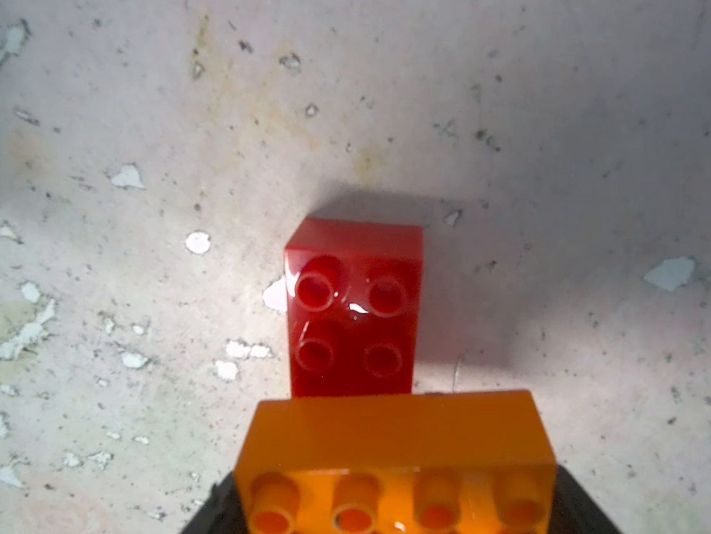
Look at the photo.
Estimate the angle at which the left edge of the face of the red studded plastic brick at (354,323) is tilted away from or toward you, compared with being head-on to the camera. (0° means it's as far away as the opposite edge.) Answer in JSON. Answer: {"direction": "away", "degrees": 8}
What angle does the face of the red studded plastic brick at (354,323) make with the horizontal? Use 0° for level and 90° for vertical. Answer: 3°
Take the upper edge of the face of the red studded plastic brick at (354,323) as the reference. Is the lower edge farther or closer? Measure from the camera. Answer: farther
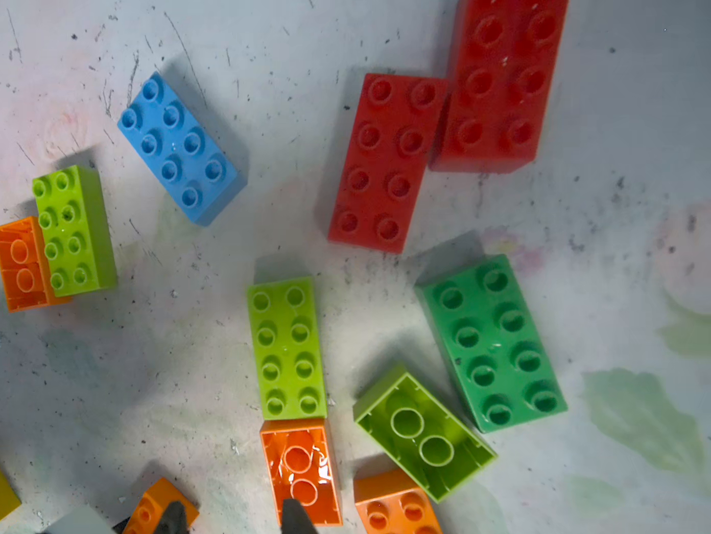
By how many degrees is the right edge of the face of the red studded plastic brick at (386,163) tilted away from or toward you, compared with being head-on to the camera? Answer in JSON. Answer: {"direction": "away", "degrees": 3}
